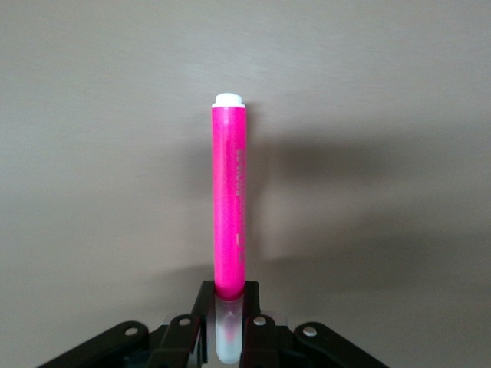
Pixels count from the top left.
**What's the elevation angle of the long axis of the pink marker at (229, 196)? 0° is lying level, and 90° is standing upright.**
3°.

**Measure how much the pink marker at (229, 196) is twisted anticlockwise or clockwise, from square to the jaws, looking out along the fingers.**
1° clockwise.

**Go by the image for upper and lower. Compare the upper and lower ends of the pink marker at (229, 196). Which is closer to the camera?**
Upper.

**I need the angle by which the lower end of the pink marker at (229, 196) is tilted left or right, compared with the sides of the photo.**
0°.

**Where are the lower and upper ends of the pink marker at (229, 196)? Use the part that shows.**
(230, 300) and (229, 93)

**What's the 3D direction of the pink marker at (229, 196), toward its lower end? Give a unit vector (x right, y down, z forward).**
[0.00, 0.98, 0.18]

